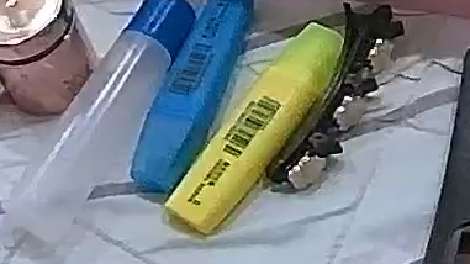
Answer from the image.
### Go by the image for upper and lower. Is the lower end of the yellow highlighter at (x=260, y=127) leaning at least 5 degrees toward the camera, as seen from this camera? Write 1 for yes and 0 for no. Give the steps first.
Ends: lower (x=184, y=224); upper (x=333, y=26)
Axis, upper to lower (right, down, forward): [-0.57, 0.77, -0.30]
Result: 1

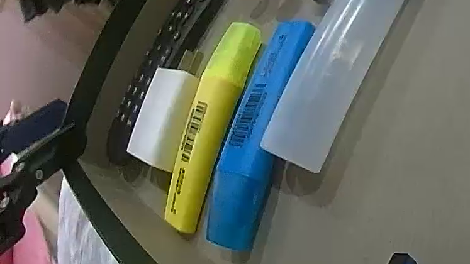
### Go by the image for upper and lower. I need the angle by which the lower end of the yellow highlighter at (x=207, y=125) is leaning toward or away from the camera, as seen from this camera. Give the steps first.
Ends: lower (x=181, y=232); upper (x=247, y=23)
Axis, upper to lower (right, down, forward): [-0.31, 0.95, -0.07]
Result: 4 degrees toward the camera

